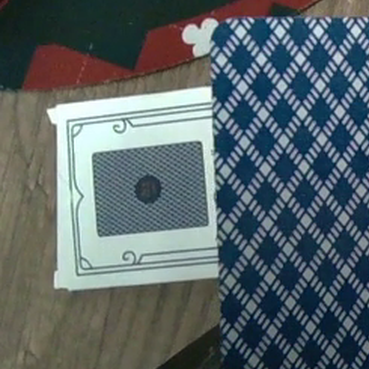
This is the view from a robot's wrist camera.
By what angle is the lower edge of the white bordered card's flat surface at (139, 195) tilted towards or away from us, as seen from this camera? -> away from us by 4°
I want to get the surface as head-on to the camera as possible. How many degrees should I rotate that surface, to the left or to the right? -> turn it to the right by 36°
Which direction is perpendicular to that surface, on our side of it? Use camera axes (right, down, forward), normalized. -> [-0.53, 0.05, -0.85]
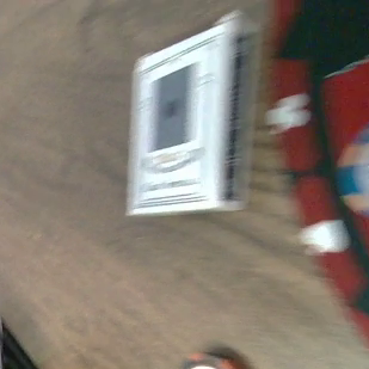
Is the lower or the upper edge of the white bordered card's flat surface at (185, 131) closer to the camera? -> the lower edge
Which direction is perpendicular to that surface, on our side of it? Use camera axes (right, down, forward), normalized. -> [-0.68, -0.12, -0.72]
